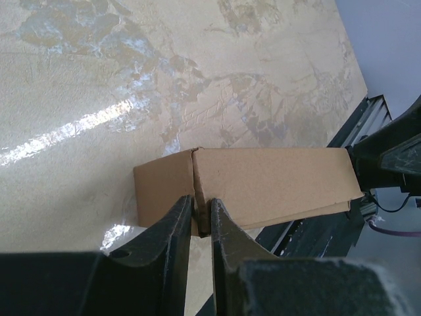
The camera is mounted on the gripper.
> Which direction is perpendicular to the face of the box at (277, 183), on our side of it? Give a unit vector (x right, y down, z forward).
[0.55, -0.23, -0.80]
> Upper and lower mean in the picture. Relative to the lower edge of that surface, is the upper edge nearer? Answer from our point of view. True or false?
false
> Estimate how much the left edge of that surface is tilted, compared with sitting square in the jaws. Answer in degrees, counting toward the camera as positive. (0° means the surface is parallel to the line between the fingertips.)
33
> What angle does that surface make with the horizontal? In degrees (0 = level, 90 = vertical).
5°
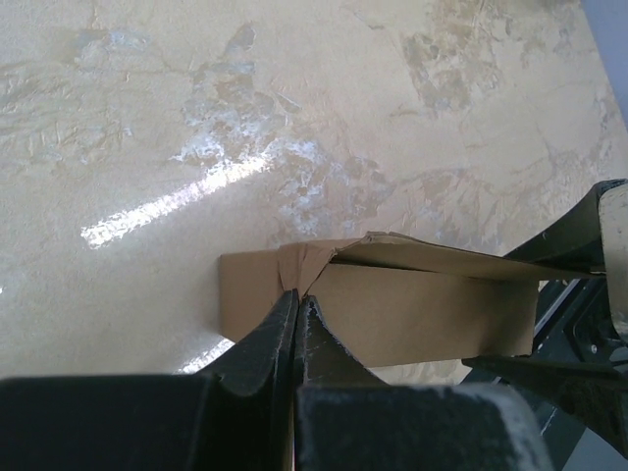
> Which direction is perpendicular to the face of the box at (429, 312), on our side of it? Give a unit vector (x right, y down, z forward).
[0.50, 0.07, -0.86]
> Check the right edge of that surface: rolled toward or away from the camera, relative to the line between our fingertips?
away
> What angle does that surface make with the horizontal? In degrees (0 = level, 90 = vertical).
11°
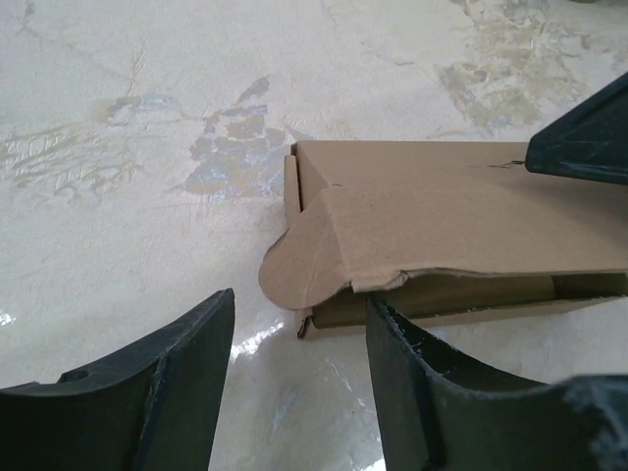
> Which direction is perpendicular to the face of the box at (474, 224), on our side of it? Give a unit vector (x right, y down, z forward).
[0.05, -0.80, -0.60]
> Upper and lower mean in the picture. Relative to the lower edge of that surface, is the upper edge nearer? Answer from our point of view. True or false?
false
